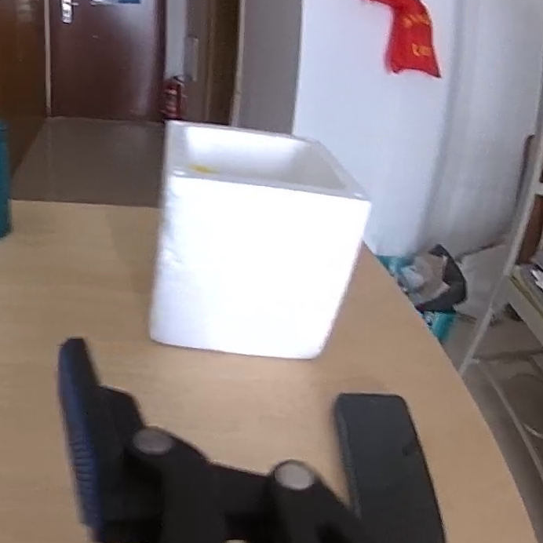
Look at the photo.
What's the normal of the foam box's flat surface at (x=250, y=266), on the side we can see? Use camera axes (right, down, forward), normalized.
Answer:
[0.15, 0.52, -0.84]
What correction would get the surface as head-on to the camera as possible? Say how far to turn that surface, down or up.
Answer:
turn it 31 degrees up
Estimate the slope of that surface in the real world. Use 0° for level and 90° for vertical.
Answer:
89 degrees
